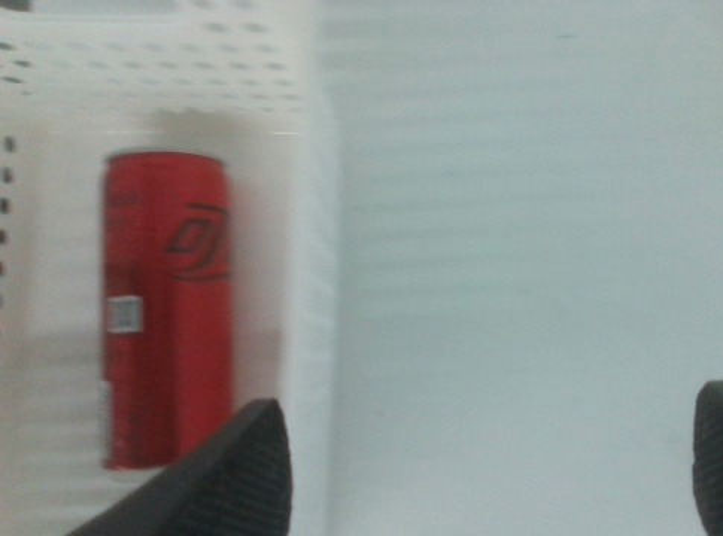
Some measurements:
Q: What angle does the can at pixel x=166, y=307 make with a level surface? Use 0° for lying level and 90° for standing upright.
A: 7°
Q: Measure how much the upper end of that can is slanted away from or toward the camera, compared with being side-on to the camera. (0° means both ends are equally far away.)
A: 3° away from the camera
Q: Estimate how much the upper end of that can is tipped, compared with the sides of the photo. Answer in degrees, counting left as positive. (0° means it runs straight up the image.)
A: 1
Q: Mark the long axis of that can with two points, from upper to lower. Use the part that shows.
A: x=162, y=151 and x=169, y=466
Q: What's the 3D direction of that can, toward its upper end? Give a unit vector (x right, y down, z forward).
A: [-0.04, -0.99, 0.09]
